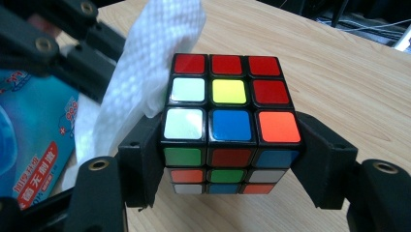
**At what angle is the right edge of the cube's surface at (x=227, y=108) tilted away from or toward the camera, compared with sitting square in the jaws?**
away by 1 deg

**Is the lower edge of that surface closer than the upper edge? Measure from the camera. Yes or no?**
yes

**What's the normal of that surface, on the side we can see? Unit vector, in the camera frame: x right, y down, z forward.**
(0.02, -0.60, -0.80)

